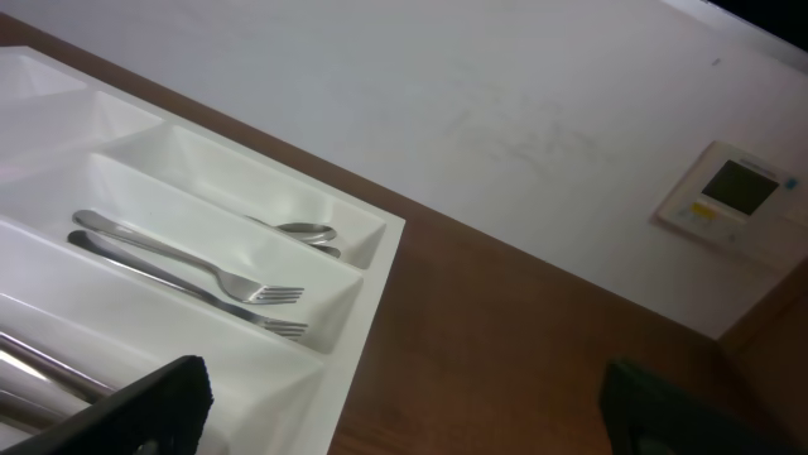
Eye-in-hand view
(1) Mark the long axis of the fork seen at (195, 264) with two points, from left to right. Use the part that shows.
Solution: (76, 210) and (294, 309)
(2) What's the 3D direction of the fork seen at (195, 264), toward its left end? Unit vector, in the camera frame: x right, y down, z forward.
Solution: [-0.91, -0.41, -0.03]
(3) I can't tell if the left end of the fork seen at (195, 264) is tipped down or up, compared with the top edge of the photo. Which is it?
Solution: up
